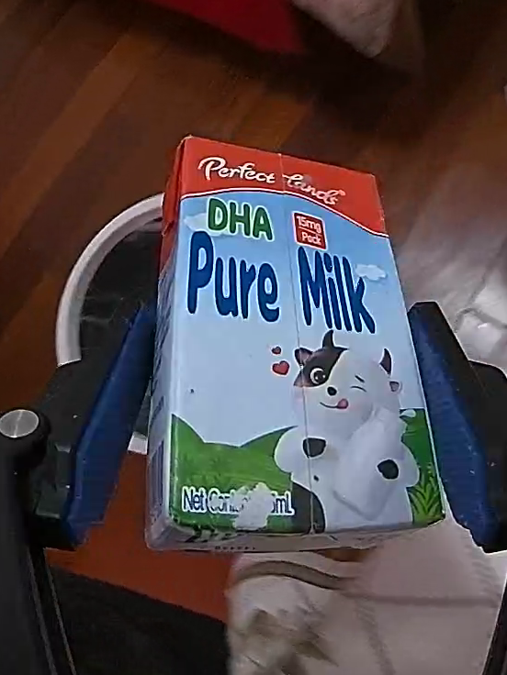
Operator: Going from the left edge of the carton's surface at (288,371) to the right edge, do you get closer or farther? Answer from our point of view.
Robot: Farther
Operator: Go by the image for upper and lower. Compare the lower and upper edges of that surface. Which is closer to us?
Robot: Lower
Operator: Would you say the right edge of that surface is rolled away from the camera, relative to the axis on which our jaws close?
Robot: Yes
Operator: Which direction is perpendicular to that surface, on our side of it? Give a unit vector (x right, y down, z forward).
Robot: x=0.28, y=-0.45, z=-0.85
